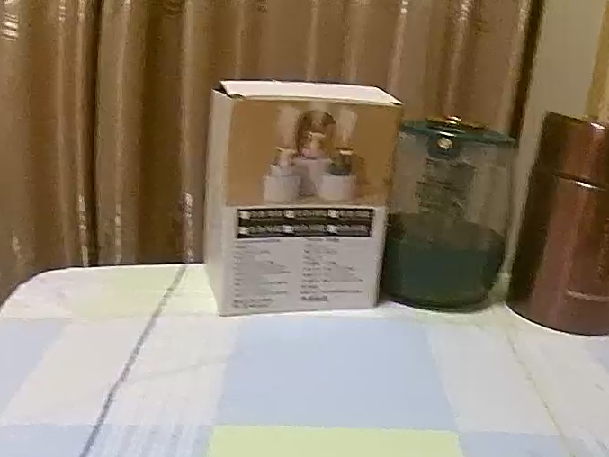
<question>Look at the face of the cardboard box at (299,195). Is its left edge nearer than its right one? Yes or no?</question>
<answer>Yes</answer>
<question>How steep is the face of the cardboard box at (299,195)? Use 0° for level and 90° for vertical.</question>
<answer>89 degrees</answer>
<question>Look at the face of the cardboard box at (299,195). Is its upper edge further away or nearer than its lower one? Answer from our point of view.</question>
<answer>Nearer</answer>
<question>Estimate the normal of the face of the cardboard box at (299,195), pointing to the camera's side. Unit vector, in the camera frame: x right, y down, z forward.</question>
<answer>(0.21, 0.25, -0.95)</answer>
